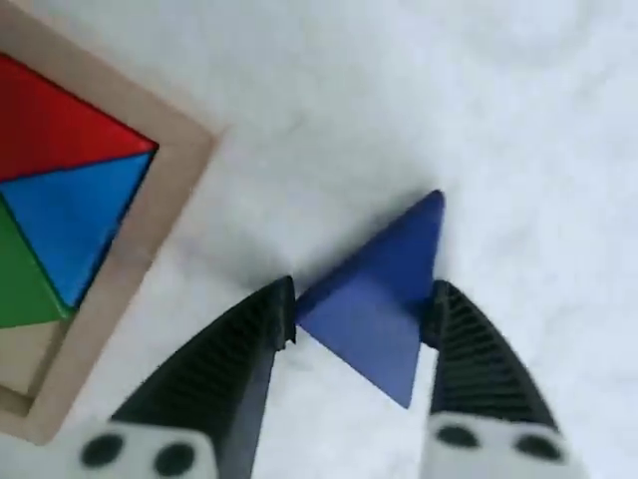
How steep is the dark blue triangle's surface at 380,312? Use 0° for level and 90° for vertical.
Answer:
5 degrees
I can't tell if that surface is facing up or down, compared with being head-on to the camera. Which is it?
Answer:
down
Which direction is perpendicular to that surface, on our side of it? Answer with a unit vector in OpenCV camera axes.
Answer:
[0.02, 0.45, -0.89]
